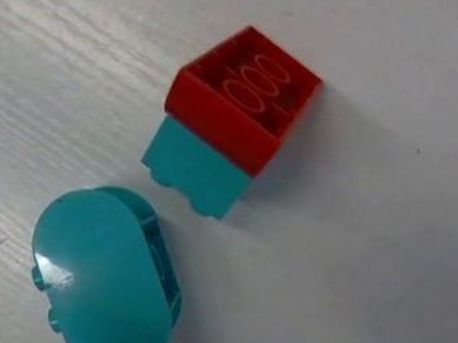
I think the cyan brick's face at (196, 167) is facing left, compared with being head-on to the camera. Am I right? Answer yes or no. Yes
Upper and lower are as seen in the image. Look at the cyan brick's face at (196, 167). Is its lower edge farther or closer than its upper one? Farther
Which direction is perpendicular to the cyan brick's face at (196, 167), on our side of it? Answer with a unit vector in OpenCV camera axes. x=-0.32, y=0.33, z=-0.89
